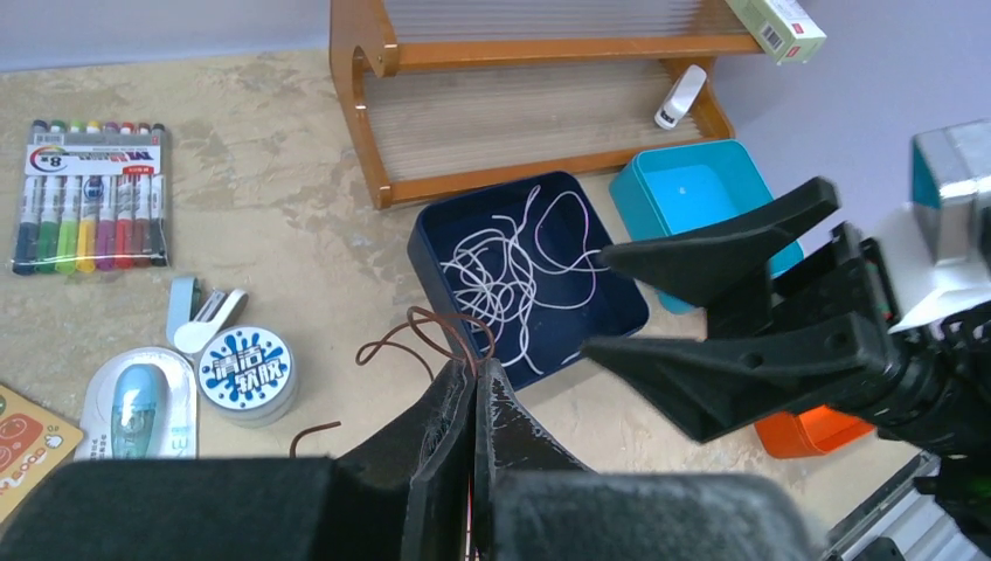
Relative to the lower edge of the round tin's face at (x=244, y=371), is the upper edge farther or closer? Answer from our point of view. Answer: farther
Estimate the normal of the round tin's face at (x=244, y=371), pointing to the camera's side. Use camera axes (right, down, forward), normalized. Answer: (0.30, -0.38, -0.87)
